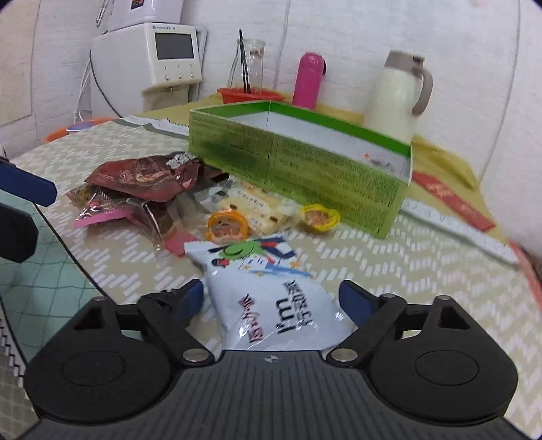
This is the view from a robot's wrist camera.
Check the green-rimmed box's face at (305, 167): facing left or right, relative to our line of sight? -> Left.
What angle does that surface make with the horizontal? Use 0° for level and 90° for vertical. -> 89 deg.
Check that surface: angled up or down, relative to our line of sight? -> Down.
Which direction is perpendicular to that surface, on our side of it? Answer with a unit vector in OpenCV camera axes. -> (-0.51, 0.44, -0.74)
